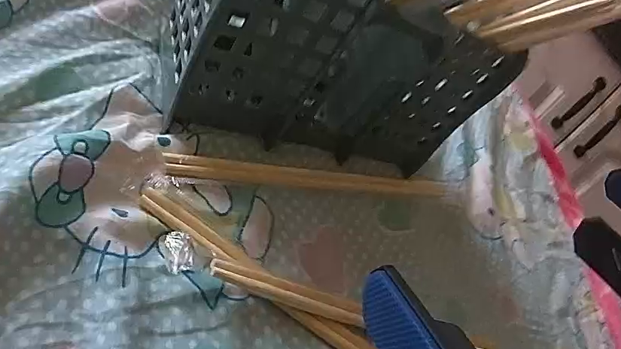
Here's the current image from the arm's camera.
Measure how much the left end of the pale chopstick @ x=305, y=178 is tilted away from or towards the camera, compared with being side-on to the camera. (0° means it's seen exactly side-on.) towards the camera by 40 degrees
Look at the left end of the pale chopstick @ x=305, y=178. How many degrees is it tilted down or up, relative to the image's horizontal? up by 5 degrees
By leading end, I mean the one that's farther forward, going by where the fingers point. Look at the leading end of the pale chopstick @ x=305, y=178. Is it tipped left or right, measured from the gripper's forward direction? right
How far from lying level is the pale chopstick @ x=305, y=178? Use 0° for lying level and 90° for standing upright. 0 degrees
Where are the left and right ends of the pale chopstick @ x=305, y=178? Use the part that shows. x=163, y=165 and x=445, y=190
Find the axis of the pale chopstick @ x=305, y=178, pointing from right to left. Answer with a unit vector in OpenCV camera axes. x=-0.80, y=-0.08, z=-0.59
